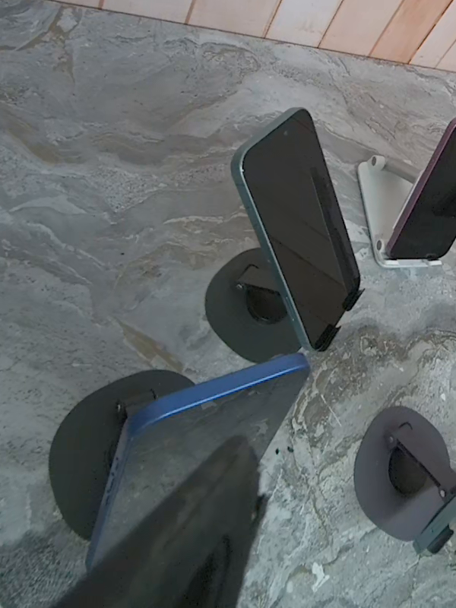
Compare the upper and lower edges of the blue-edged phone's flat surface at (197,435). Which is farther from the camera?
The lower edge.
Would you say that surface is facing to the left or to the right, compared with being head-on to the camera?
To the right.
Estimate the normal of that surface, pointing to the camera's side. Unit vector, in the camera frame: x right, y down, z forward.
(0.35, 0.78, -0.52)
